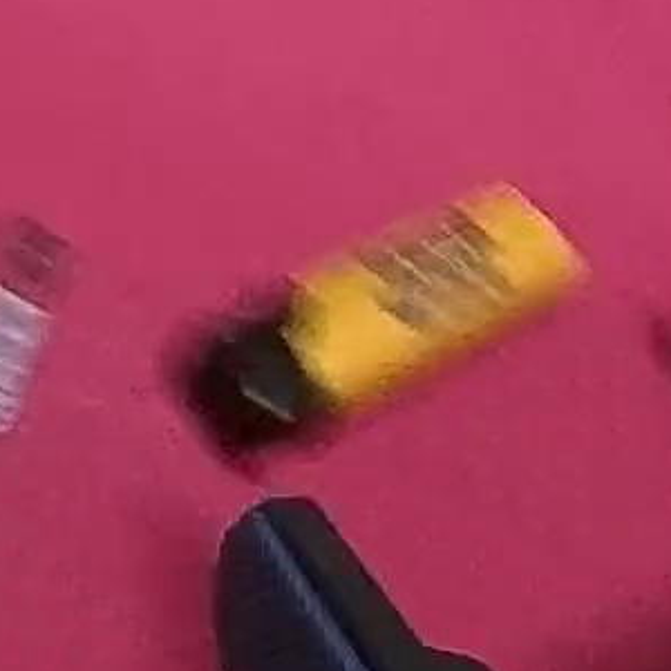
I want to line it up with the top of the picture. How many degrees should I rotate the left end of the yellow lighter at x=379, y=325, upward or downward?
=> Turn it 29° upward
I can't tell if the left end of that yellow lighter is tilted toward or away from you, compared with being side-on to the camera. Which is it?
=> Toward me
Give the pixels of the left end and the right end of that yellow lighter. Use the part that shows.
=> x=192, y=425 and x=561, y=219
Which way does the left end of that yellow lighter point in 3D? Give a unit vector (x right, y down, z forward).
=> (-0.73, 0.38, -0.56)
